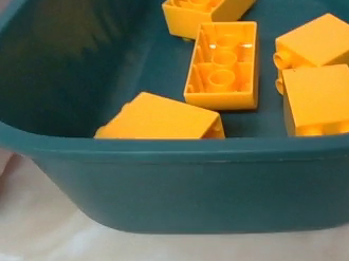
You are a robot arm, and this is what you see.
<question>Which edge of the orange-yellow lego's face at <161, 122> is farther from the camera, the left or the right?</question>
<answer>Left.</answer>
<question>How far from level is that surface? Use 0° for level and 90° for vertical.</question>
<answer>1°.</answer>
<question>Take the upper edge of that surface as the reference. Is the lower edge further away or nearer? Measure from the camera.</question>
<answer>Nearer.</answer>
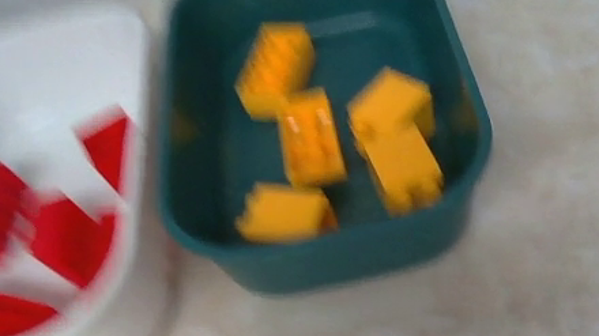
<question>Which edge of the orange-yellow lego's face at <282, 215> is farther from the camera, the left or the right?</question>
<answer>Left.</answer>
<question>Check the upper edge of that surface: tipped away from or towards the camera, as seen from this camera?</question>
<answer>Away.</answer>
